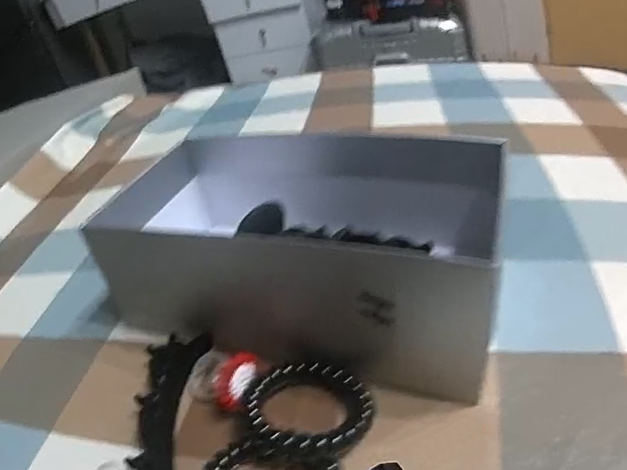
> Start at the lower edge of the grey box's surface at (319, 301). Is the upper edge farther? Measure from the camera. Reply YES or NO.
NO
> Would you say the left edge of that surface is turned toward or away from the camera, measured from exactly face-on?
away
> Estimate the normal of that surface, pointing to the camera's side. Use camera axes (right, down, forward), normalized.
(-0.36, 0.54, -0.76)
